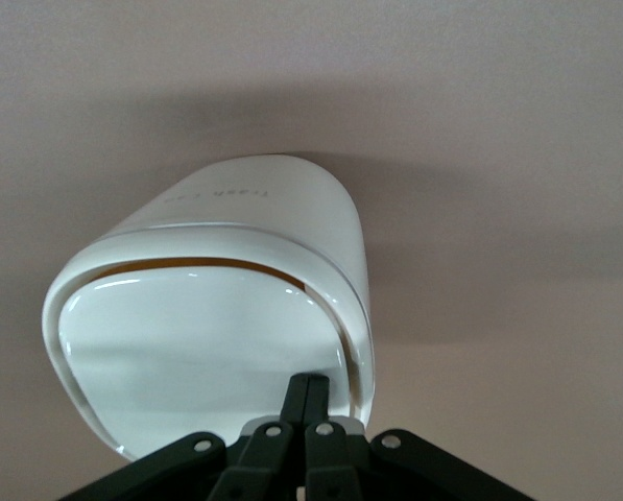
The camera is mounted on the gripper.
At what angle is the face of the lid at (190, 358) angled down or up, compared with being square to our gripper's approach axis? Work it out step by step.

Normal (right, down, forward): [-0.12, 0.46, -0.88]
Fingers: [0.07, -0.13, 0.99]
Result: down by 20°

